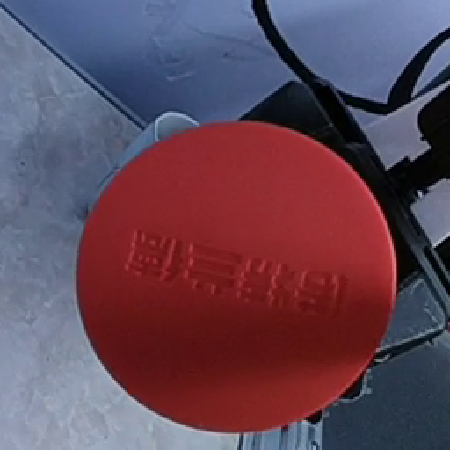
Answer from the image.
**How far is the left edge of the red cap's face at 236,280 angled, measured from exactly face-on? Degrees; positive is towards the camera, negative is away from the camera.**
1

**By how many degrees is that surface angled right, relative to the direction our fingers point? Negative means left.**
-2

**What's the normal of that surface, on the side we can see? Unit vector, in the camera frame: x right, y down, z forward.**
x=0.00, y=0.01, z=-1.00

